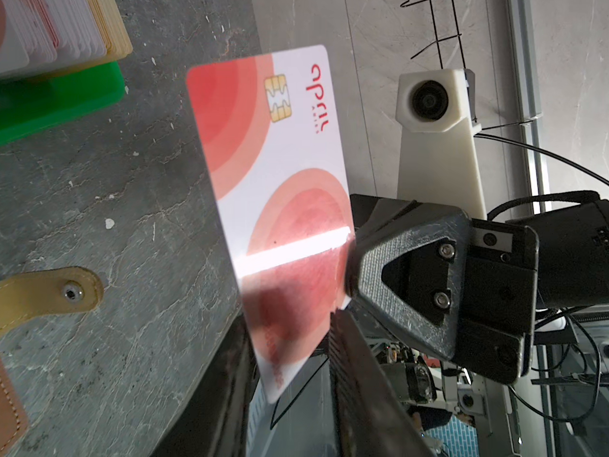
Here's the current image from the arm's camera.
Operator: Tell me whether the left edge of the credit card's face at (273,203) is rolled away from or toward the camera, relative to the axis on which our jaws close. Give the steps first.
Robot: Normal (right, down, forward): (0.75, 0.16, -0.64)
Line between the fingertips: (1.00, -0.01, 0.04)
Result: Toward
